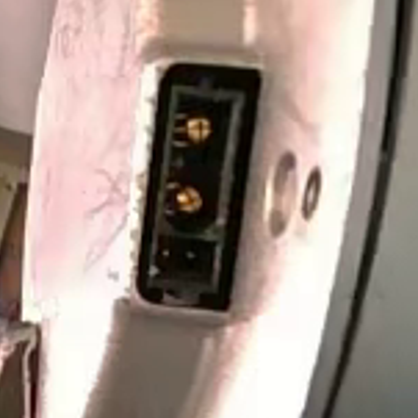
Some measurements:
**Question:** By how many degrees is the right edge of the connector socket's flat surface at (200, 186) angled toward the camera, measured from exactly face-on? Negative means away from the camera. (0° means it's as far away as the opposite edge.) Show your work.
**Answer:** Normal (right, down, forward): (0.13, -0.04, -0.99)
Result: -7

